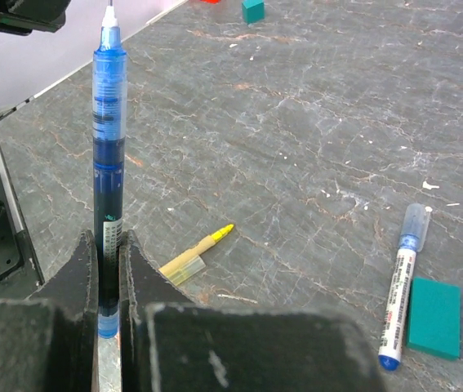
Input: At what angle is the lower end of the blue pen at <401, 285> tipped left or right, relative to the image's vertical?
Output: 11 degrees left
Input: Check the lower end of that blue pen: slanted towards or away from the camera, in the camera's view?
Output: towards
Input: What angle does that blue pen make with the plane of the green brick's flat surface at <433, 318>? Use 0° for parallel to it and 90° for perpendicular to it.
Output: 2 degrees
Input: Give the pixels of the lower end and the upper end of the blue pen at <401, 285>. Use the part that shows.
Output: <385, 369> and <417, 203>
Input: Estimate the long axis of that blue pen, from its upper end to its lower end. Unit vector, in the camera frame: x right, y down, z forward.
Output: x=-0.34, y=0.78, z=-0.53
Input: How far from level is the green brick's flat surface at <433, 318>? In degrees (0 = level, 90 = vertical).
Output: 2 degrees
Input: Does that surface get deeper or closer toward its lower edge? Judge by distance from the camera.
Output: closer
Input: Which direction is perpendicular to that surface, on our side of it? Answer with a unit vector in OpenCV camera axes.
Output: x=-0.15, y=-0.57, z=-0.80
